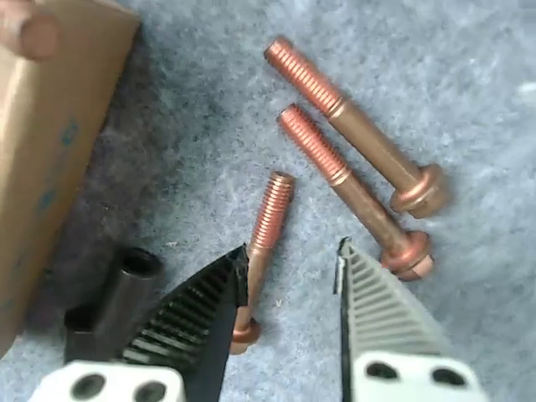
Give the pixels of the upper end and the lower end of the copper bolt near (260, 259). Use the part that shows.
(280, 172) and (238, 355)

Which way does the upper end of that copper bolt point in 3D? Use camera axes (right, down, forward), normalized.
[0.20, -0.90, -0.38]

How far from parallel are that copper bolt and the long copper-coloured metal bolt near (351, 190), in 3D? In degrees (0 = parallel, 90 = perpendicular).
53°.

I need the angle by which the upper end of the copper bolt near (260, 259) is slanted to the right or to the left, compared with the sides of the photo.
To the right by 13°.

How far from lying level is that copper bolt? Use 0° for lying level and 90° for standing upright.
0°.

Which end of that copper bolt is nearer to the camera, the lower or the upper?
The upper end.

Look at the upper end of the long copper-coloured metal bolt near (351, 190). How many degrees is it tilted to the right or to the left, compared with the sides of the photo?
To the left by 40°.

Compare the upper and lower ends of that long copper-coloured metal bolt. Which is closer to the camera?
The upper end.

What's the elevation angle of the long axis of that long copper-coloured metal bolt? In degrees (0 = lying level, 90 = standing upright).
1°.

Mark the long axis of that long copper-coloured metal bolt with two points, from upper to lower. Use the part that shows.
(284, 109) and (423, 276)

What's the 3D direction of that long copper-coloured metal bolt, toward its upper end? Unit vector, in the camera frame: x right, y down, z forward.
[-0.65, -0.72, -0.23]

